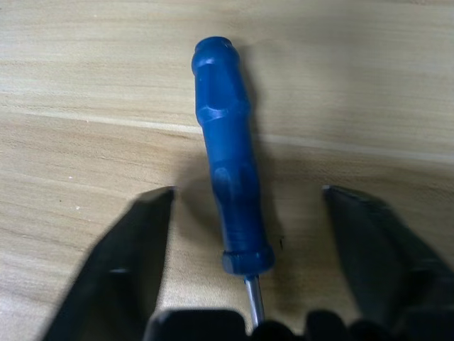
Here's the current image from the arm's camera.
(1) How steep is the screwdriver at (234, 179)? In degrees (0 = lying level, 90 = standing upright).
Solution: 5°
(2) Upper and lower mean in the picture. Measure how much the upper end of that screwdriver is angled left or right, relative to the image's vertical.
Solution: 10° left
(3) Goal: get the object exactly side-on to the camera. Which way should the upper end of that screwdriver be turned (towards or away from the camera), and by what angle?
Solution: Turn it 8° towards the camera
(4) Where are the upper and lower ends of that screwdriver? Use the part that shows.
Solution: (209, 37) and (260, 326)
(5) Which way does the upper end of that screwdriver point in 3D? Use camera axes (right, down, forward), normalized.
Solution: [-0.17, -0.98, 0.14]
